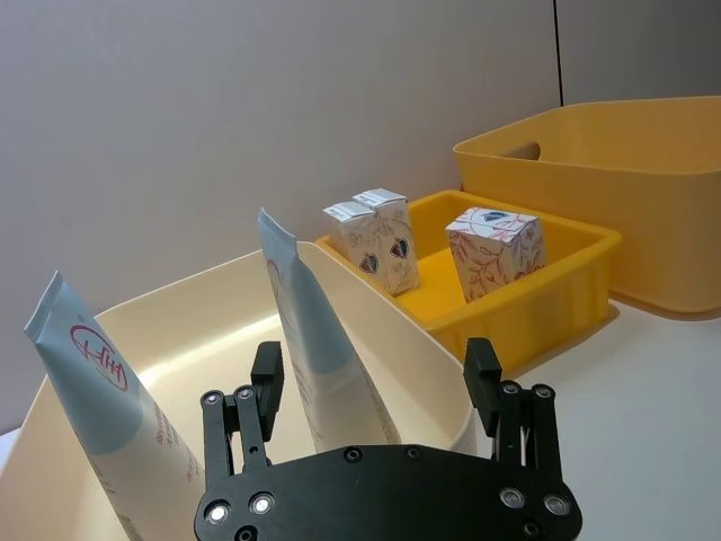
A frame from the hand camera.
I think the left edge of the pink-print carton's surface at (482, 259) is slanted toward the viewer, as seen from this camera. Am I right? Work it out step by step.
Normal (right, down, forward): [-0.75, 0.50, -0.42]
Result: no
